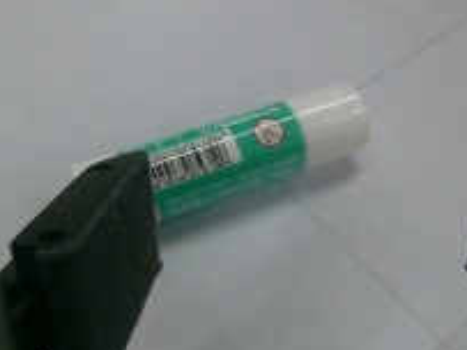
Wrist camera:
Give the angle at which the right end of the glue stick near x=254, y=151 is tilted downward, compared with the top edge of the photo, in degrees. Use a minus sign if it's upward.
-20
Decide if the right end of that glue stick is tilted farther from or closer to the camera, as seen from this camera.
farther
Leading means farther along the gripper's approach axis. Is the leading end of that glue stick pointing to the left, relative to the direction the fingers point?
no
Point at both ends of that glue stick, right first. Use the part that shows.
x=364, y=112 and x=143, y=190
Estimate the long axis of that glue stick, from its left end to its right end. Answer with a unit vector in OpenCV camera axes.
(0.91, -0.34, 0.25)
